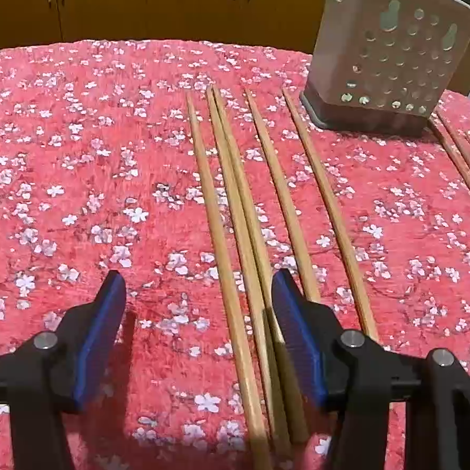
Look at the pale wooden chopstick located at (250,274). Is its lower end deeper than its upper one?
No.
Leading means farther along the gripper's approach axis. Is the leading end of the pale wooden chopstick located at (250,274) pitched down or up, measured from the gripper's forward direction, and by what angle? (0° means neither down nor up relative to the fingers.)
Up by 34°.
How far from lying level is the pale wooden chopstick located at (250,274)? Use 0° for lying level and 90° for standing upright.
0°.
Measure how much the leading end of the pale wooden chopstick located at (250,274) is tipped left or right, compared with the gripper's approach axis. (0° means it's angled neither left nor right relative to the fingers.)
Left by 7°.
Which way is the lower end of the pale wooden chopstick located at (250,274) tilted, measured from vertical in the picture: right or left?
Right.
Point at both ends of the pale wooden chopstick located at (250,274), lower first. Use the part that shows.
(283,458) and (208,88)
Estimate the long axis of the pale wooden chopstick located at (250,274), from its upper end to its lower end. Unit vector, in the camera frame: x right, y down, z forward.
x=0.17, y=0.83, z=-0.54
